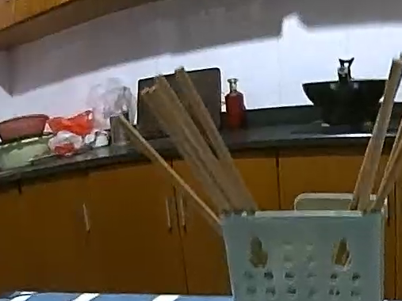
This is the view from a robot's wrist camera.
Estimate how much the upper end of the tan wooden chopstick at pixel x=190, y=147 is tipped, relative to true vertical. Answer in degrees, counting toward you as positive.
9
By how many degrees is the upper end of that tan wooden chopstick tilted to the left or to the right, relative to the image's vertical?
29 degrees left
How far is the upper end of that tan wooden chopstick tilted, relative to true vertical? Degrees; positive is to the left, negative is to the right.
24
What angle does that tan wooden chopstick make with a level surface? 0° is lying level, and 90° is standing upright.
65 degrees
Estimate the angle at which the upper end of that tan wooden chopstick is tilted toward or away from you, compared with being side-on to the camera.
12 degrees toward
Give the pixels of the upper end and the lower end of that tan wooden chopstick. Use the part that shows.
x=153, y=80 and x=228, y=214
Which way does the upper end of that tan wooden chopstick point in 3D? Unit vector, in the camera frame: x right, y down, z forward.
(-0.48, -0.85, -0.22)
